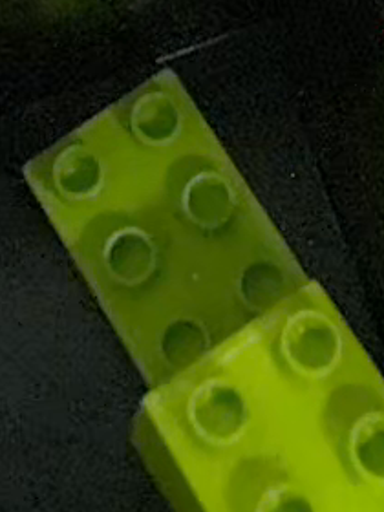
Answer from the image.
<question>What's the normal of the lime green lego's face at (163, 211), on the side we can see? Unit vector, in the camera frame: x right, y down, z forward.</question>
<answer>(-0.20, -0.07, -0.98)</answer>
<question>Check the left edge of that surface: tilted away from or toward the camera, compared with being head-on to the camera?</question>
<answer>away</answer>
